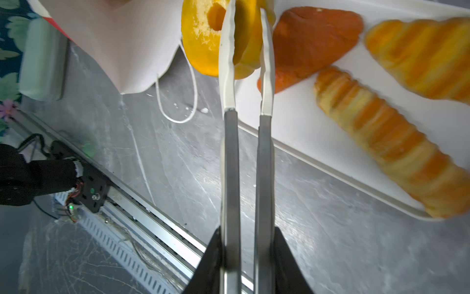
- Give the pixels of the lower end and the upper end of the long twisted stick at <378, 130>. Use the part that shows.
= <459, 214> and <320, 71>
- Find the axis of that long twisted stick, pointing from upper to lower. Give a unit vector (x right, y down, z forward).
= (0.61, 0.76, -0.21)
